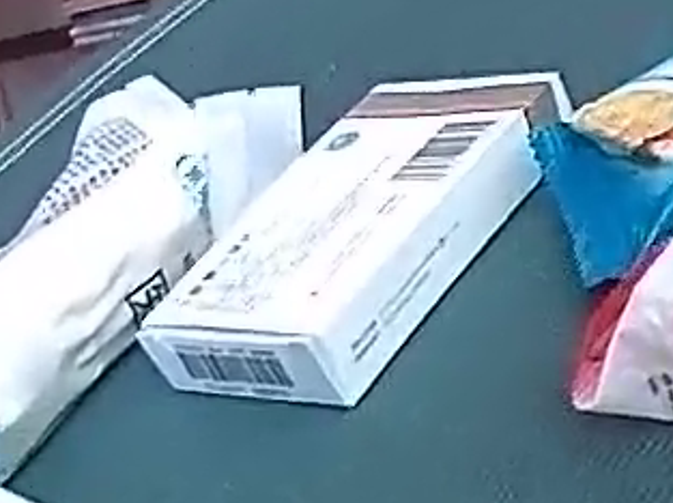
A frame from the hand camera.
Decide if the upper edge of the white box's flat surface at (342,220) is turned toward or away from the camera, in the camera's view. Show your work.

Normal (right, down, forward): [-0.41, -0.80, -0.44]
Result: Away from the camera

